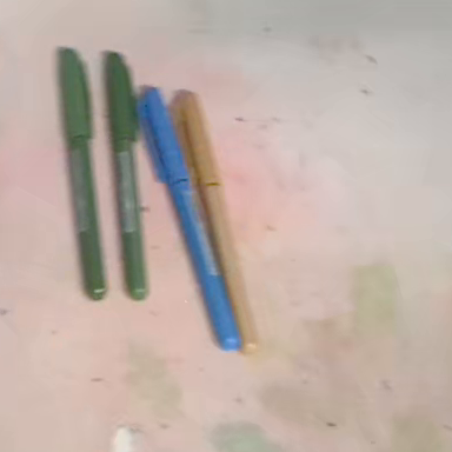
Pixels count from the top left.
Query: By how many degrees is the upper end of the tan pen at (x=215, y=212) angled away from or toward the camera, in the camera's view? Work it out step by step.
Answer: Ends: upper (x=182, y=90); lower (x=253, y=350)
Axis, lower to upper (right, down, forward): (-0.27, -0.89, 0.37)
Result: 23° away from the camera
